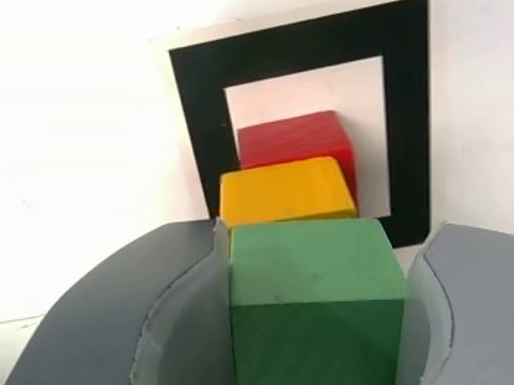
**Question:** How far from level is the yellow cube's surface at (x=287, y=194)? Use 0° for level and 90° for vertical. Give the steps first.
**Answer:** Normal (right, down, forward): [-0.17, -0.85, -0.50]
Up: [0.05, 0.43, -0.90]
Result: 86°.

